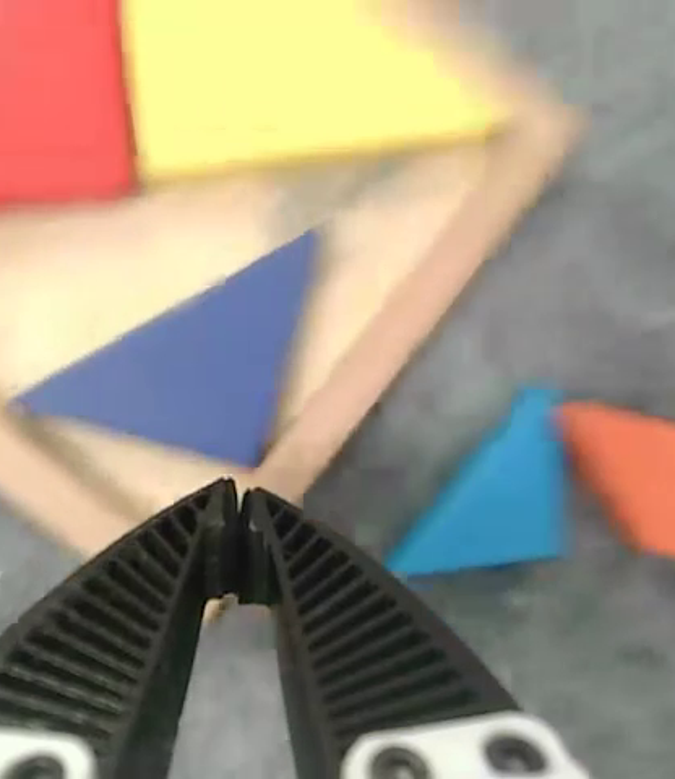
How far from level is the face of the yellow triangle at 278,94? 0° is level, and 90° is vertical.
0 deg.
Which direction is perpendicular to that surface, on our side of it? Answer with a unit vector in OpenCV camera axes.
[0.13, -0.03, -0.99]
